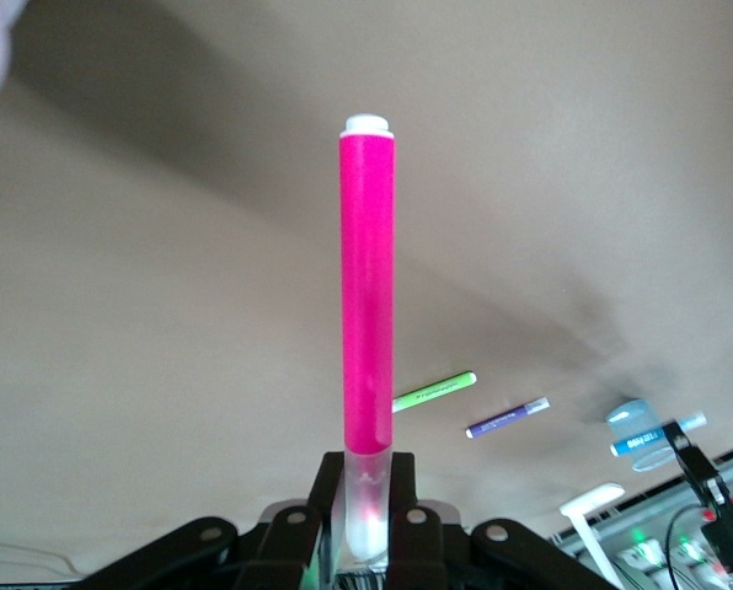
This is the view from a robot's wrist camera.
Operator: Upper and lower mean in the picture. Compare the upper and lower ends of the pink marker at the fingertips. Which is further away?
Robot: Lower.
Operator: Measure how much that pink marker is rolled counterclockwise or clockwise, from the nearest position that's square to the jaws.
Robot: 2 degrees CW.
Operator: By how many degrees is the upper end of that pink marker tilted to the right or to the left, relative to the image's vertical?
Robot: 0 degrees.
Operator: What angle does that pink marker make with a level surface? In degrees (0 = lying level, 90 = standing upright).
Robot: 30 degrees.
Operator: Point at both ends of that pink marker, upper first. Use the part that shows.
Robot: (368, 114) and (367, 559)
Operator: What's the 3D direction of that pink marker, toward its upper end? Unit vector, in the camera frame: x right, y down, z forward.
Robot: [0.00, -0.96, -0.29]
